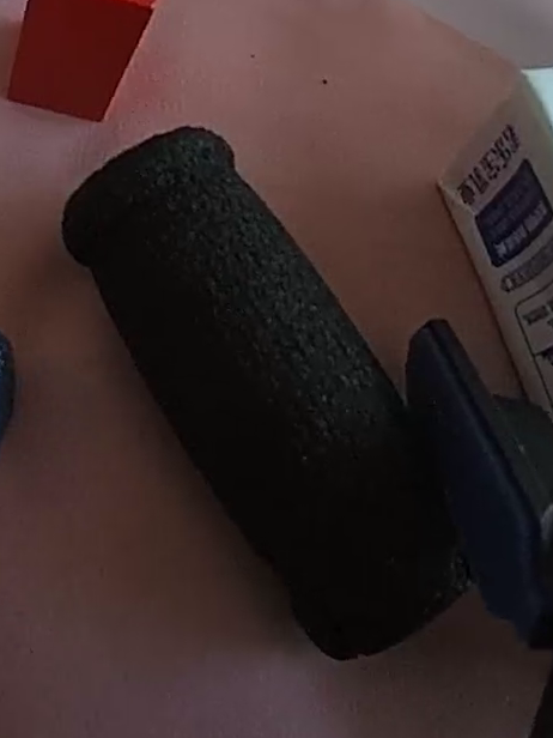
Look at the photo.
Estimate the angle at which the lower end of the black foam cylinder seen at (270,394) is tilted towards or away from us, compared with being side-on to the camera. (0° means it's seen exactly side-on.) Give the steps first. Ends: lower (414,634); upper (130,146)
Axis, upper to lower (right, down, forward): x=0.50, y=0.86, z=-0.05
Result: Towards by 2 degrees.
